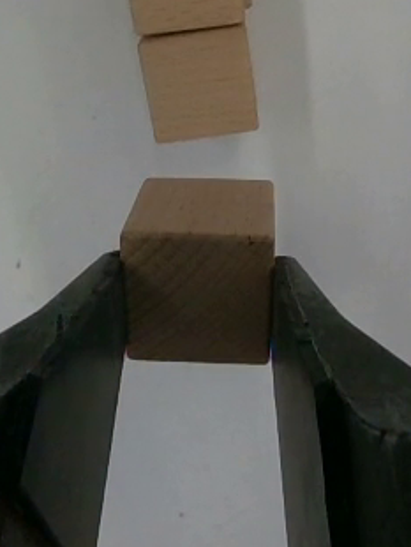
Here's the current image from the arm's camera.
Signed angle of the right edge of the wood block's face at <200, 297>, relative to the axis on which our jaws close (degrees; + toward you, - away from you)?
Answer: 2
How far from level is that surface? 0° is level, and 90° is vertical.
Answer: 4°
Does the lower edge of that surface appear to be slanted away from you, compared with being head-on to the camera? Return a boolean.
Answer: true
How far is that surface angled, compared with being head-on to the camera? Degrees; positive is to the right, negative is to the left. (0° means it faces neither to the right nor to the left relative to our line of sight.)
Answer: -5
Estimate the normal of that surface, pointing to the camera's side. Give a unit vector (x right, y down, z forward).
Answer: x=-0.06, y=0.51, z=-0.86
